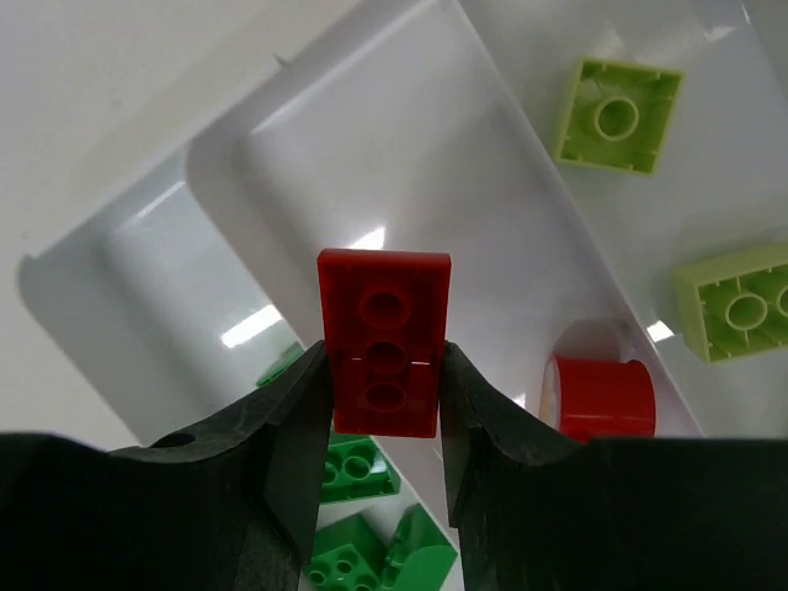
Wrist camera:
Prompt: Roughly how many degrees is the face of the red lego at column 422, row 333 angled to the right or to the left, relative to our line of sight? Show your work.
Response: Normal (right, down, forward): x=-0.08, y=0.49, z=-0.87
Result: Left by 2°.

